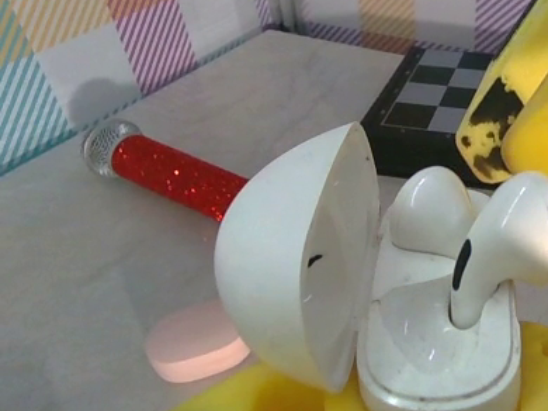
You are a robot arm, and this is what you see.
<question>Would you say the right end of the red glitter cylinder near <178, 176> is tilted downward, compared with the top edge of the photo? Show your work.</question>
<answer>Ends: right <237, 201>; left <114, 149>
Result: Yes.</answer>
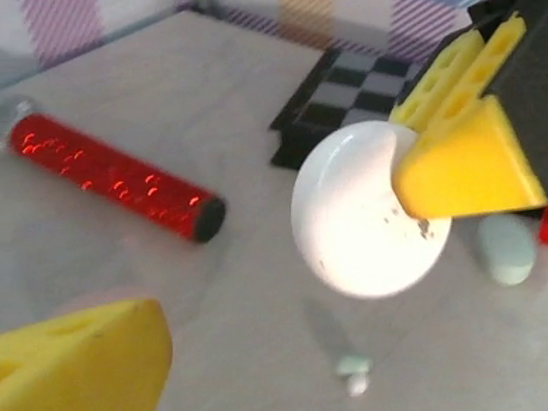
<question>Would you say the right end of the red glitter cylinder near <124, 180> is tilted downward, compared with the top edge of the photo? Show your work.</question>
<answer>Ends: right <219, 228>; left <15, 126>
Result: Yes.</answer>
